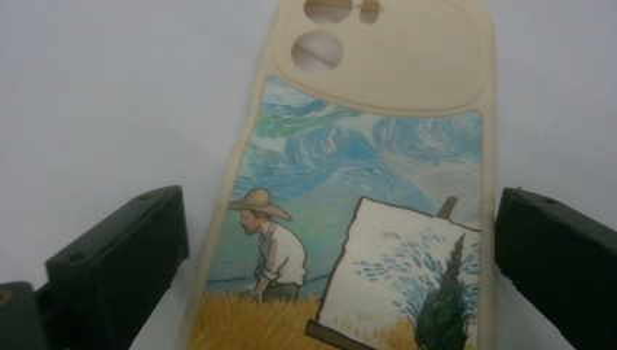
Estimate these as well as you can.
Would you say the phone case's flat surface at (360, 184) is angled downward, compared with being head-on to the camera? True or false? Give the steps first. Normal (right, down, forward): (-0.03, -0.33, -0.94)
Result: false
